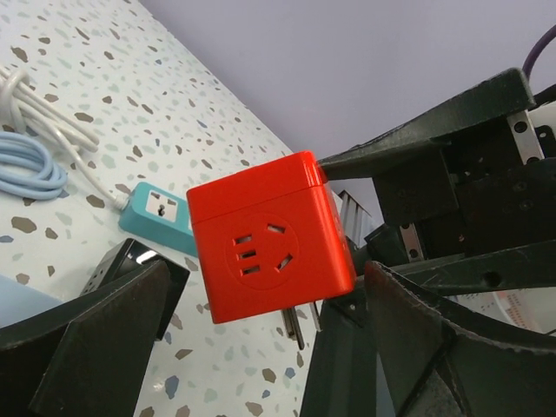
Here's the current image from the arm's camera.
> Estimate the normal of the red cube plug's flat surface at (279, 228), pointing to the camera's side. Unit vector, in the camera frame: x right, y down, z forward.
(-0.22, -0.13, -0.97)
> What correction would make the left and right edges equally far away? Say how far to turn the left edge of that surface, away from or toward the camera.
Turn it toward the camera by 13 degrees
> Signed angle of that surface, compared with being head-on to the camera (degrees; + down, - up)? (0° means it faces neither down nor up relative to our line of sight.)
-4
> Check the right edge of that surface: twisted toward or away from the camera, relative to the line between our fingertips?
Toward the camera
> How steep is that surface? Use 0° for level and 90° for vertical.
66 degrees
